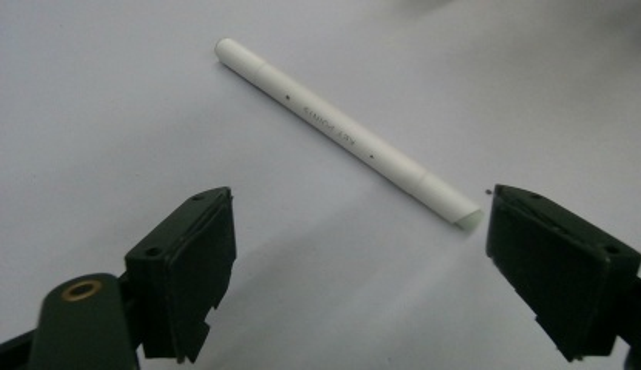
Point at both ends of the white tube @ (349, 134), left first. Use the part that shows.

(217, 42) and (477, 223)

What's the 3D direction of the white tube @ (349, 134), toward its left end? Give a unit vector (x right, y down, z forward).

x=-0.78, y=-0.58, z=0.22

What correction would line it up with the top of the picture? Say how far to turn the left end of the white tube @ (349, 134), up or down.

Turn it 35 degrees down.

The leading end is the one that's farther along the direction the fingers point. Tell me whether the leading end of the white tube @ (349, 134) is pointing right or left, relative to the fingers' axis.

Left.

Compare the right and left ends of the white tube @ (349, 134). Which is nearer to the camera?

Right.

